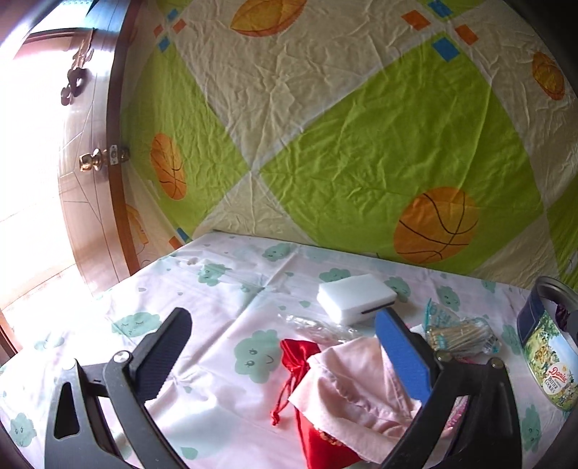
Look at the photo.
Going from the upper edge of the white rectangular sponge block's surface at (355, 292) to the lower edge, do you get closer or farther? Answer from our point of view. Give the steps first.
Normal (right, down, forward): x=0.03, y=-0.91, z=-0.40
Result: Closer.

